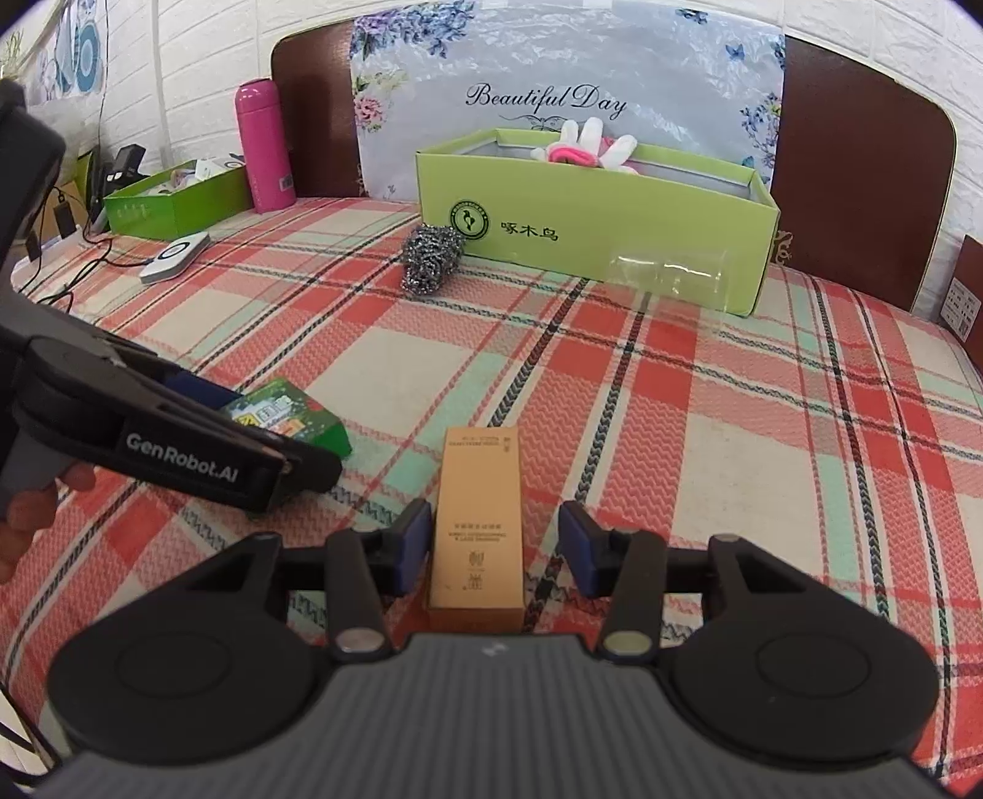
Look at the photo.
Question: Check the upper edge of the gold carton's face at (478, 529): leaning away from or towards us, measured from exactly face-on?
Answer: away

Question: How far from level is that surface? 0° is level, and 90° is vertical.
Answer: 3 degrees

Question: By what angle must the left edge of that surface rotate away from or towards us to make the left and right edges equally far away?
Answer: turn it 5 degrees towards us

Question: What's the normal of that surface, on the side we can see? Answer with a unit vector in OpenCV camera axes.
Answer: x=-0.05, y=-0.75, z=-0.65

